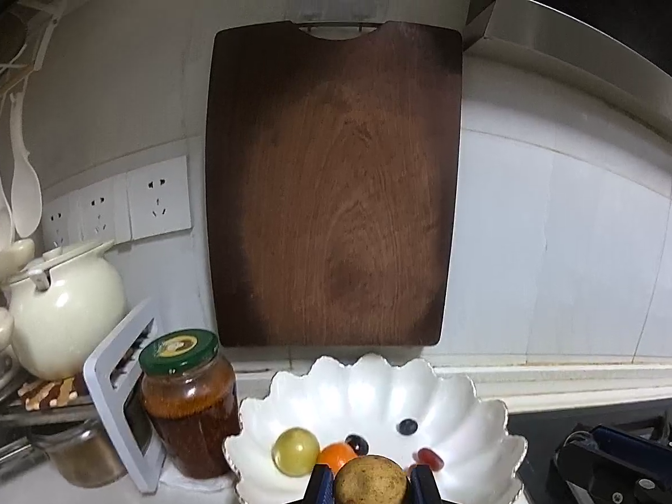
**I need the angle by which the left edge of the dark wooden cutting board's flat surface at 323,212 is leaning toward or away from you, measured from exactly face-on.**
3° away from me

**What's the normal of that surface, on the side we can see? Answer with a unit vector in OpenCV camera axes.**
(-0.01, 0.17, -0.99)

